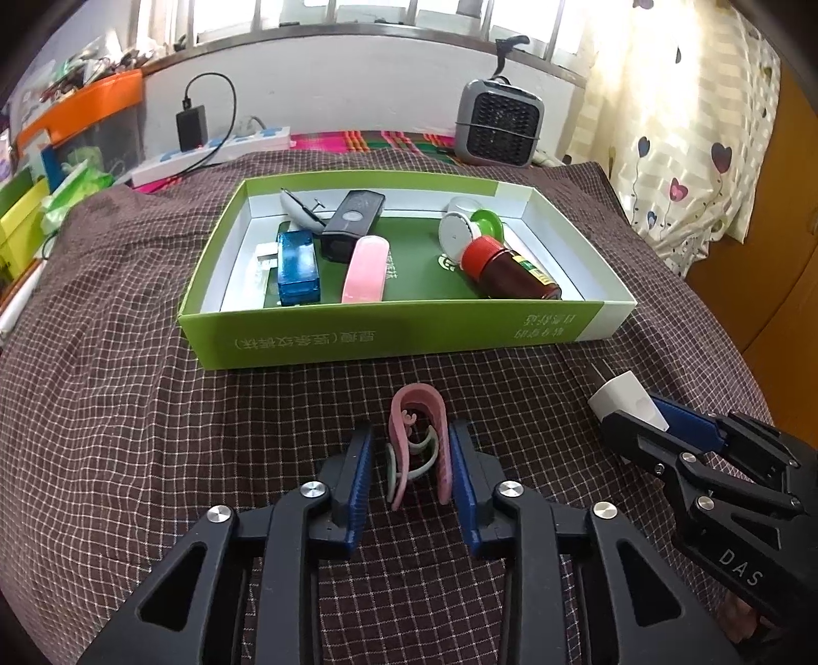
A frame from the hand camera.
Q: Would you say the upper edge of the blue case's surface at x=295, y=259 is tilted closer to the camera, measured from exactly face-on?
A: No
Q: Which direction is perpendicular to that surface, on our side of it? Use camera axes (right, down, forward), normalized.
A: [0.12, -0.63, -0.77]
